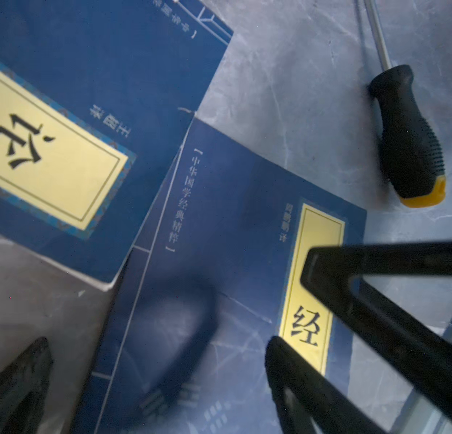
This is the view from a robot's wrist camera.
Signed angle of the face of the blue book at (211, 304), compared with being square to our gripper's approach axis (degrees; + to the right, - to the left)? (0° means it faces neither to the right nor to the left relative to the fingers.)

20

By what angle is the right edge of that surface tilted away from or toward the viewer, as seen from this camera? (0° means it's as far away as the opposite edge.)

Away by 30°.

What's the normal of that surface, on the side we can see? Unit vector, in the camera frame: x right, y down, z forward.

x=0.55, y=-0.07, z=-0.83

